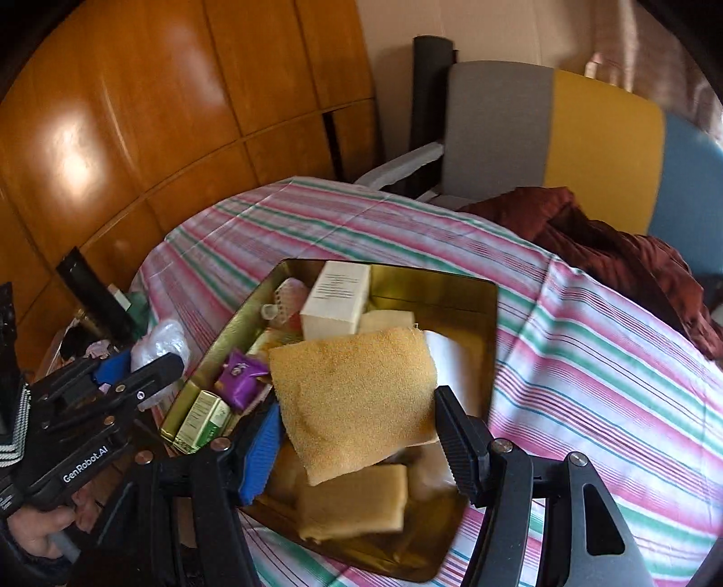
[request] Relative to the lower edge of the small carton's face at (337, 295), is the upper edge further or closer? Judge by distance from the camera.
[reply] Further.
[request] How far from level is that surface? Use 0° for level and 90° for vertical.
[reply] 11 degrees.
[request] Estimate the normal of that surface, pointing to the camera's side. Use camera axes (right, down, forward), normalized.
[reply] x=0.02, y=-0.77, z=-0.64
